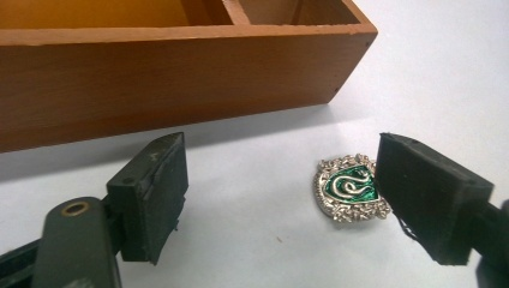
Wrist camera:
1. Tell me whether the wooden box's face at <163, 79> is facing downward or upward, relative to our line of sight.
Down
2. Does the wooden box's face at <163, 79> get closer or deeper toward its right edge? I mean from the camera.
Deeper
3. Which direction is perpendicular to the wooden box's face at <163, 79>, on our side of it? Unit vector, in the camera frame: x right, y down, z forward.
(0.33, 0.84, -0.44)
